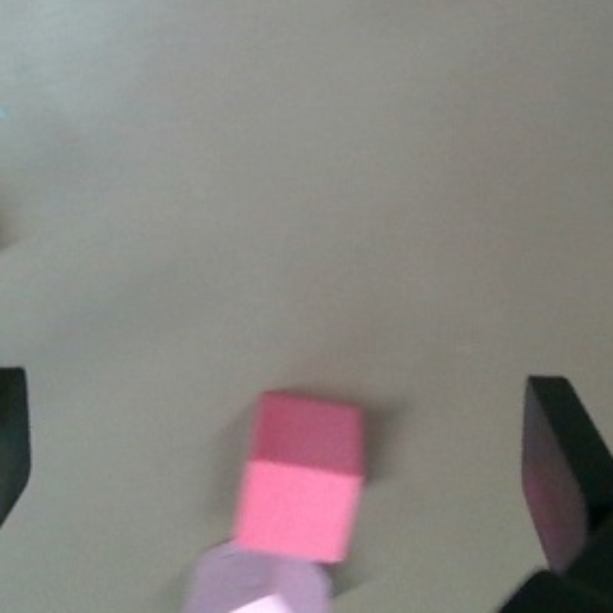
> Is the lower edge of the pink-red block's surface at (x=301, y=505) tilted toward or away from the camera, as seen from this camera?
Away from the camera.
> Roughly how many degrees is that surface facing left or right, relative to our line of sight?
4 deg left.
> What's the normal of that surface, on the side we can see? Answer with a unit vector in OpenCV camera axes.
[-0.05, 0.48, -0.87]
